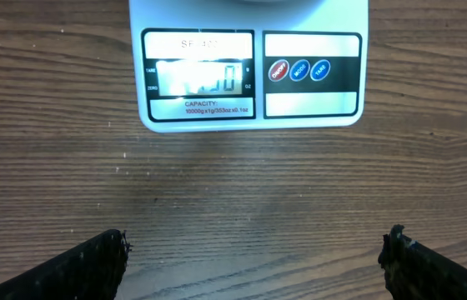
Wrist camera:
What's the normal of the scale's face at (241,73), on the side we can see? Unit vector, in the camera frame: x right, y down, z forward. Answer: x=0.07, y=0.18, z=-0.98
